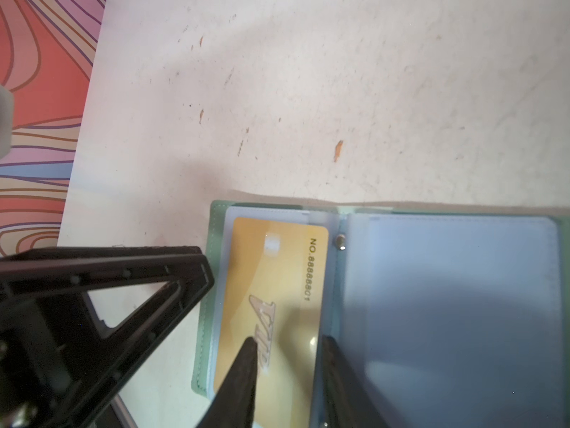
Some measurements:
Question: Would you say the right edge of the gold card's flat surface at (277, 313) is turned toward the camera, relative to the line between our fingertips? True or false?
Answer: True

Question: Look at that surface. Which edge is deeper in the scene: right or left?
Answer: Left

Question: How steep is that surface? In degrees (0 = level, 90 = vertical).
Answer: 3°

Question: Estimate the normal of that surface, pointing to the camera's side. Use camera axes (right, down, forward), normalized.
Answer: (-0.55, -0.09, -0.83)

